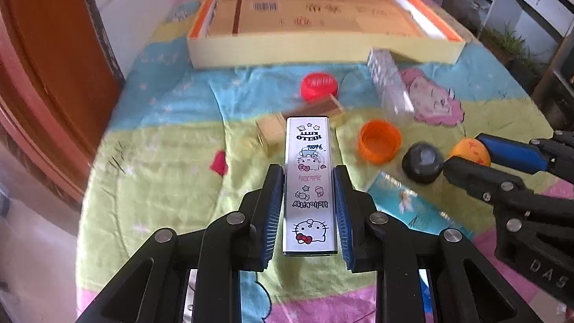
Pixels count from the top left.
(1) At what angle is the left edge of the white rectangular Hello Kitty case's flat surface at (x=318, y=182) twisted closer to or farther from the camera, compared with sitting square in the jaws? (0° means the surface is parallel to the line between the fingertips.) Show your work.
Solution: Normal (right, down, forward): [-0.02, -0.41, -0.91]
Line between the fingertips: [1.00, 0.01, -0.08]
Result: Closer by 3°.
